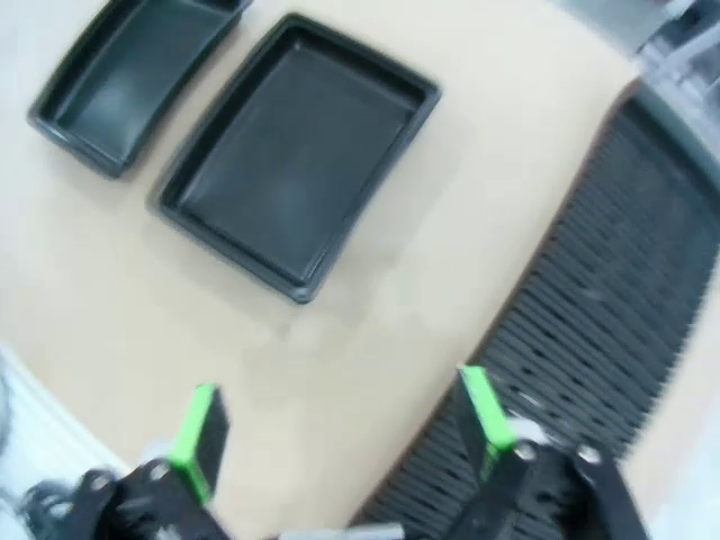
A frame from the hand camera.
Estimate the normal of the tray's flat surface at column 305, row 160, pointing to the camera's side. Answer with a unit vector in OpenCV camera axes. (0.04, -0.05, -1.00)
